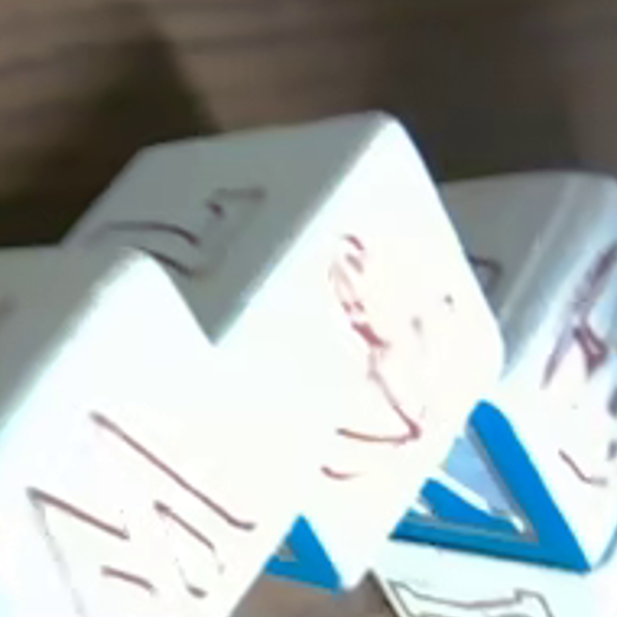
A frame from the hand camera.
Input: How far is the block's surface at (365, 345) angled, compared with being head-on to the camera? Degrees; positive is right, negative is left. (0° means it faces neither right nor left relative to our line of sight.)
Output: 58
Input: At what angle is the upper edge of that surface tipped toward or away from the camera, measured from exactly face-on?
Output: Toward the camera by 4 deg
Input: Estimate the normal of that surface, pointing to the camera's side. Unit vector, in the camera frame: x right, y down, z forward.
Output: x=0.82, y=0.01, z=-0.57
